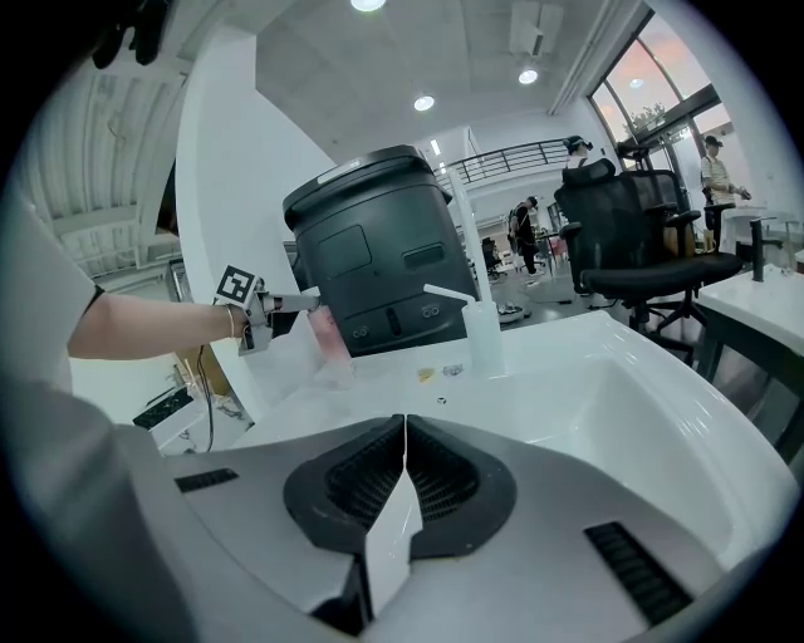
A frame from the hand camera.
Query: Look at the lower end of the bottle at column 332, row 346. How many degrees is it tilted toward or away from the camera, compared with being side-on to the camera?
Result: Away from the camera by 17°
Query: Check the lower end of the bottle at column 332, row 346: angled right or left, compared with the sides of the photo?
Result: Right
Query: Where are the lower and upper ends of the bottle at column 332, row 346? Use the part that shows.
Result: column 348, row 385 and column 317, row 306
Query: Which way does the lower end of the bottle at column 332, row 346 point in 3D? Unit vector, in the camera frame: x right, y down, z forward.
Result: (0.25, 0.93, 0.27)
